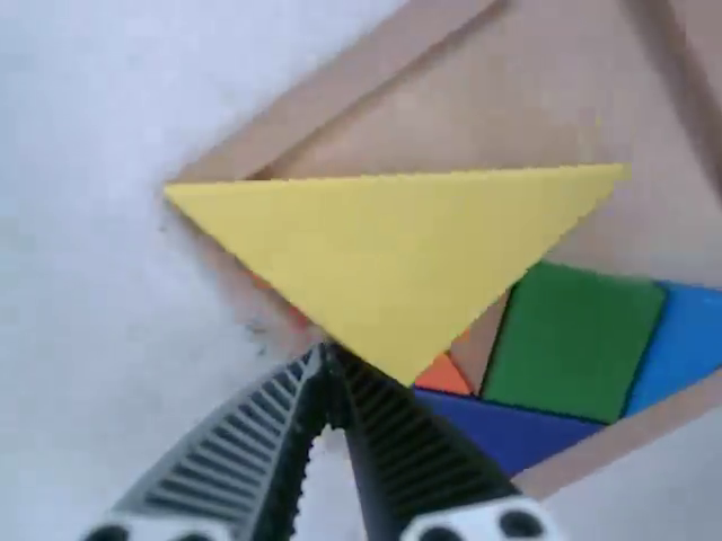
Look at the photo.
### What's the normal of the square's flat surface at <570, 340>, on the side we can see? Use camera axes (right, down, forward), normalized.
[-0.04, 0.26, -0.97]

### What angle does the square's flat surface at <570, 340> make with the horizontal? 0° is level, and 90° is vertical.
0 deg

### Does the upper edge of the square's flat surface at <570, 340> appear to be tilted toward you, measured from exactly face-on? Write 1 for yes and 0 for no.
1

